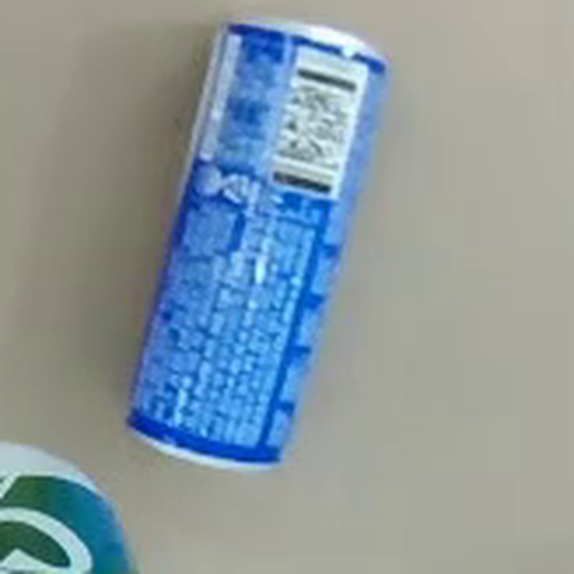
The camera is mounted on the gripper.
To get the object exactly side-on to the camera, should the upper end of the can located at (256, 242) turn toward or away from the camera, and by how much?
Turn it 5 degrees away from the camera.
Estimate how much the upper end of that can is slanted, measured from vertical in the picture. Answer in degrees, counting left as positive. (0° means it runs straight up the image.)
-13
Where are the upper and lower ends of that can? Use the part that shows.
(306, 22) and (202, 462)
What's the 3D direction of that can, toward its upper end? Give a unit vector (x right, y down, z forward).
x=0.24, y=-0.96, z=-0.12
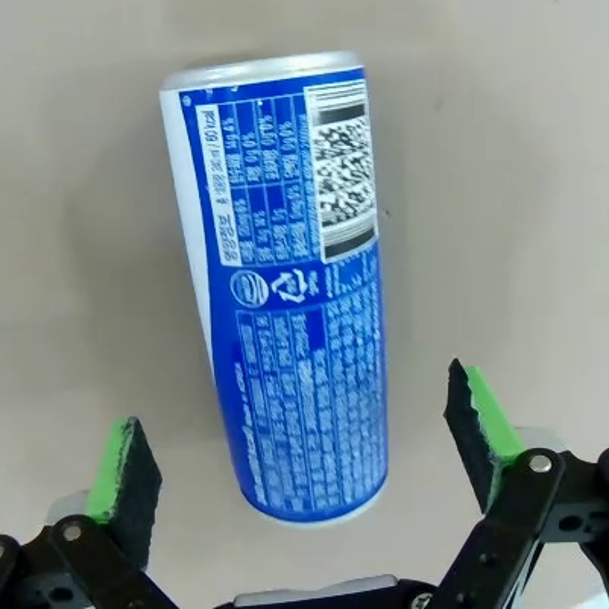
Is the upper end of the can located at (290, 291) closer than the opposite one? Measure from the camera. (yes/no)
Yes.
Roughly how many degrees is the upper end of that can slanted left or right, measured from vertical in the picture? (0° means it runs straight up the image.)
8 degrees left.
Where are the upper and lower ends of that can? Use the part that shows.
(258, 60) and (321, 522)
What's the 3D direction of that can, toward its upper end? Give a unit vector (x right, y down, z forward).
x=-0.11, y=-0.89, z=-0.44
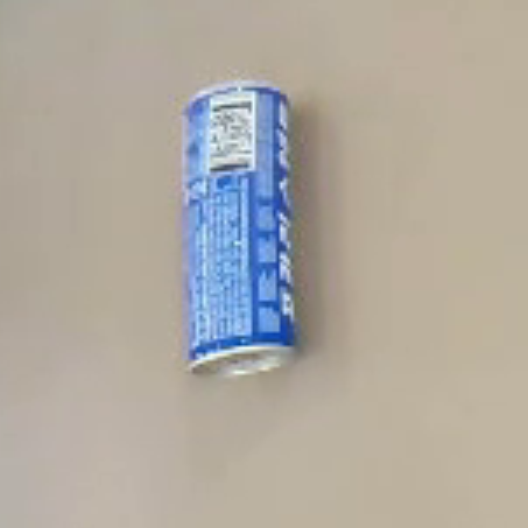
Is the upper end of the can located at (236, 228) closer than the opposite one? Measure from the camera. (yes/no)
No.
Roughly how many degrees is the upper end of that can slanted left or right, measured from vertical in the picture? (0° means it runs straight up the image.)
1 degree right.
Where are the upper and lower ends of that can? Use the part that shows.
(241, 83) and (238, 373)
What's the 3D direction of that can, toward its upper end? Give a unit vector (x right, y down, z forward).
x=-0.05, y=-0.97, z=0.22
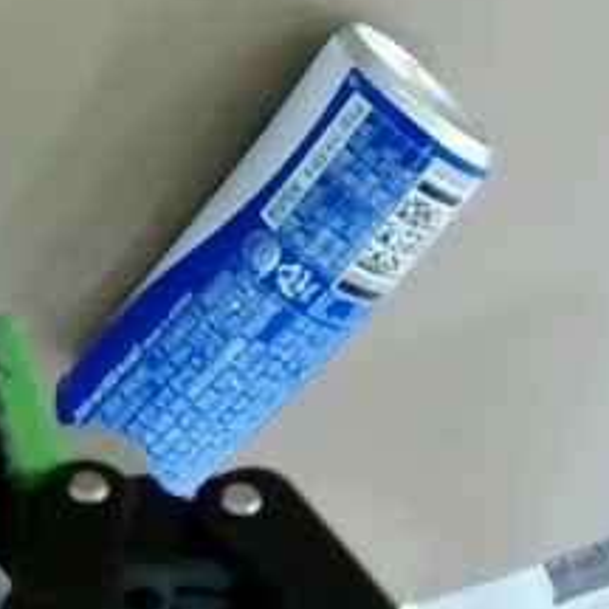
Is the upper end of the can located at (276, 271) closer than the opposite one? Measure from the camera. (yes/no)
Yes.
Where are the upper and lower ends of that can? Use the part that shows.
(434, 73) and (105, 458)
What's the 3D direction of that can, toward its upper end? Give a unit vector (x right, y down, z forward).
x=0.62, y=-0.68, z=-0.39
